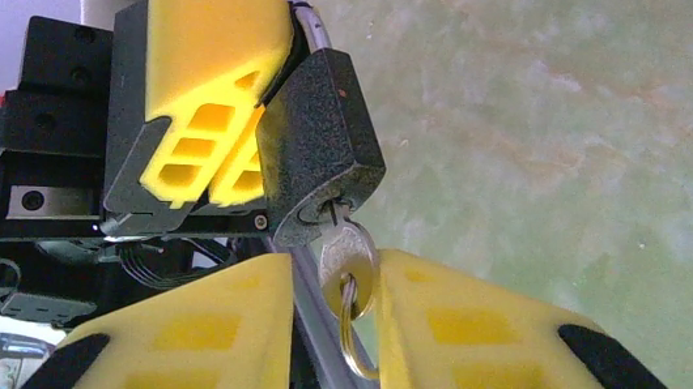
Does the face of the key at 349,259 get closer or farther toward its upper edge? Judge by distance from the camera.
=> farther
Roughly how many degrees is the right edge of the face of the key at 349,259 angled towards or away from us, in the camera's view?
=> towards by 50 degrees
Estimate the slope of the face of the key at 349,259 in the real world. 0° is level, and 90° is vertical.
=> 8 degrees
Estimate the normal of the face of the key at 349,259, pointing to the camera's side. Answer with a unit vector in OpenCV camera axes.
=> x=-0.75, y=-0.29, z=-0.60
